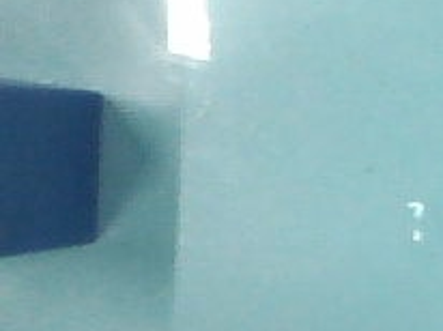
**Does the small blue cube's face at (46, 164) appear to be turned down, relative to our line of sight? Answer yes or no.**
Yes

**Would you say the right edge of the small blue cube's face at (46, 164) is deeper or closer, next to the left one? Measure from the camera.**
Deeper

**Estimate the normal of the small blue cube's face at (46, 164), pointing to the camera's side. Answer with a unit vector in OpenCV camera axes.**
(0.90, 0.12, -0.42)

